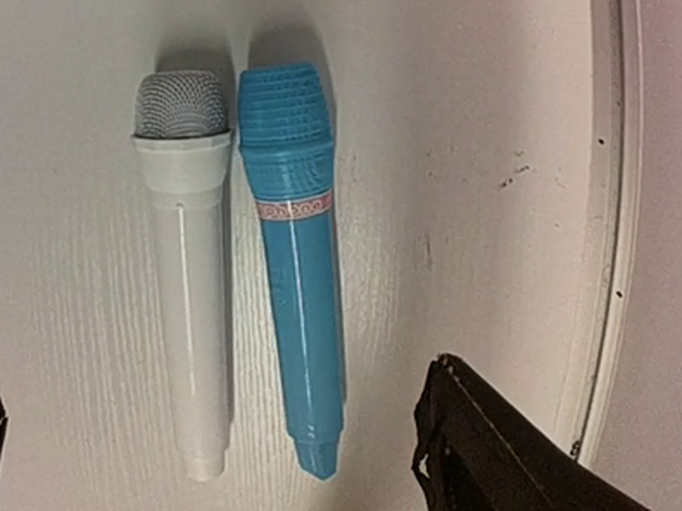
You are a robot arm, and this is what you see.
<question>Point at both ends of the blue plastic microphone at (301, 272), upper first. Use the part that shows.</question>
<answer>(274, 66) and (321, 479)</answer>
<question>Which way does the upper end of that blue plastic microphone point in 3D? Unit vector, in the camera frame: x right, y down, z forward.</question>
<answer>(-0.09, -0.92, -0.39)</answer>
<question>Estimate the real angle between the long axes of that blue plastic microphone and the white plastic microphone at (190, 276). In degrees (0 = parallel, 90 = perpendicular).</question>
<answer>5 deg</answer>
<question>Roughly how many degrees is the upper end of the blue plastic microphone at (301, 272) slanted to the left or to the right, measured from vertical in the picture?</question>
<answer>6 deg to the left</answer>
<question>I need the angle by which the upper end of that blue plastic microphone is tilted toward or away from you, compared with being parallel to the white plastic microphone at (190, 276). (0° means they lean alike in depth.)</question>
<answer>2 deg away from me</answer>
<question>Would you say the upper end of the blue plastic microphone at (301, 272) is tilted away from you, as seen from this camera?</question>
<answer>No</answer>
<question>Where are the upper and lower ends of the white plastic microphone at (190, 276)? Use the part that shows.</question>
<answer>(173, 71) and (210, 480)</answer>
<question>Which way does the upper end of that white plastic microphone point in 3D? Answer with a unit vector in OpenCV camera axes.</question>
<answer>(0.00, -0.91, -0.42)</answer>
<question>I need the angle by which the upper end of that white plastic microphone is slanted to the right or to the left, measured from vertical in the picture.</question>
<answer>5 deg to the left</answer>
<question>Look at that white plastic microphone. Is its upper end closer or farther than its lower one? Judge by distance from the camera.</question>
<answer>Closer</answer>
